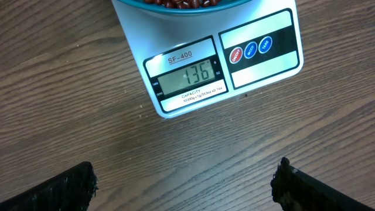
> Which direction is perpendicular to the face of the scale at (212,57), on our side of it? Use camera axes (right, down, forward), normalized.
(0.06, 0.29, -0.95)
